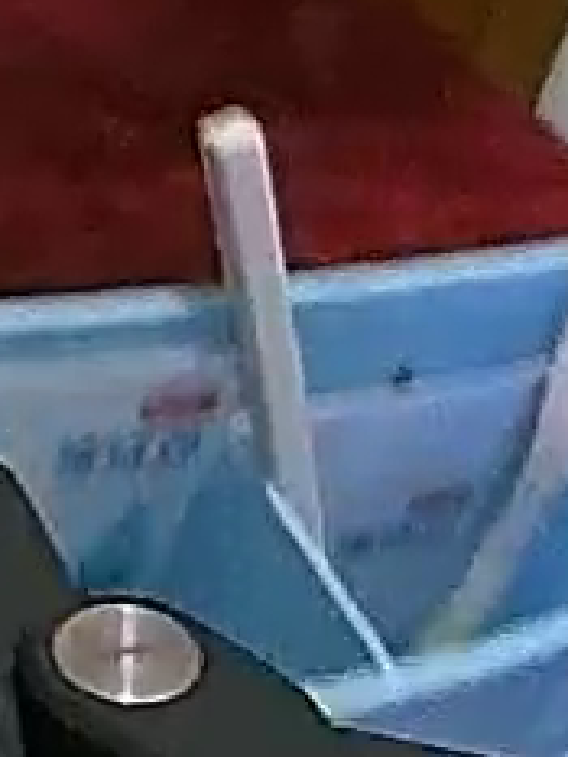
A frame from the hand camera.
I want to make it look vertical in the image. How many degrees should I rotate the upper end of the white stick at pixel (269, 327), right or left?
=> Turn it 11° right.
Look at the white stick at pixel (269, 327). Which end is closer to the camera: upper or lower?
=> Upper.
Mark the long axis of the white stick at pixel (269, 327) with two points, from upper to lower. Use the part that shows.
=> (224, 108) and (306, 547)
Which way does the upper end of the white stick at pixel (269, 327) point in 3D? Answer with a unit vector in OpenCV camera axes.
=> (-0.18, -0.84, -0.52)
